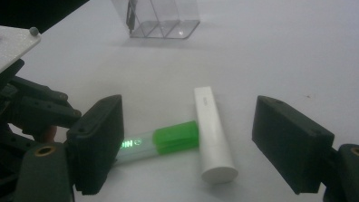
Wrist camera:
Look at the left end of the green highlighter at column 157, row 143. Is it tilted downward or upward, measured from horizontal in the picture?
Down.
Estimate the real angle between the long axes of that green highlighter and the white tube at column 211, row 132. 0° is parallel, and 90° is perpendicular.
90 degrees.
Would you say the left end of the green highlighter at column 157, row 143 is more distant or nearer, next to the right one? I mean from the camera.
More distant.
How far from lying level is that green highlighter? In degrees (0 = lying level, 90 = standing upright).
4 degrees.
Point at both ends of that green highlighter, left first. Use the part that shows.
column 114, row 152 and column 199, row 133
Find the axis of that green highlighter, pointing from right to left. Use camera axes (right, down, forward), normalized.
x=-0.95, y=0.26, z=0.18
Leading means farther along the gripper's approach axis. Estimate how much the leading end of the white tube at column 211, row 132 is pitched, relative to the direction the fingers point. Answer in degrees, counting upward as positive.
24
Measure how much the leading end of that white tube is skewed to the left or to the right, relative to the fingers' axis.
Left by 1 degree.
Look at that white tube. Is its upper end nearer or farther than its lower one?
Farther.
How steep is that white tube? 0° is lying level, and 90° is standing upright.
3 degrees.
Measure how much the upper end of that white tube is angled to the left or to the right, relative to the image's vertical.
Left by 12 degrees.
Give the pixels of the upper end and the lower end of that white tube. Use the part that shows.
column 202, row 87 and column 221, row 182
